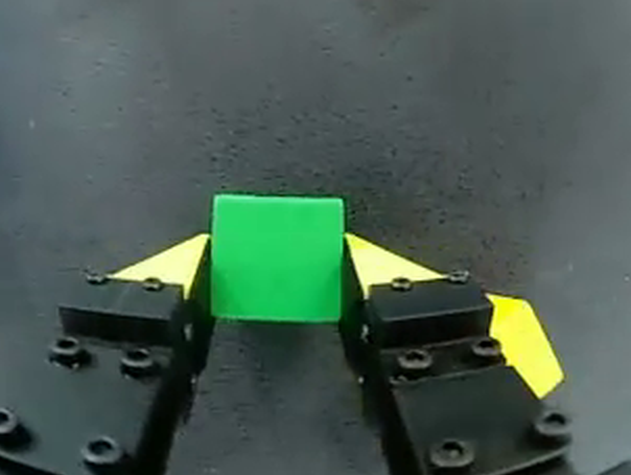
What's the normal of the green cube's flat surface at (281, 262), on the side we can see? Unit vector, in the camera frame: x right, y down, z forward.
(0.09, -0.01, -1.00)
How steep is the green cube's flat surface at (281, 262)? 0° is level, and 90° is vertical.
1 deg
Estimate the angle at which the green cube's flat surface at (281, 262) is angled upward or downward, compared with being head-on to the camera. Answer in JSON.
{"direction": "down", "degrees": 3}
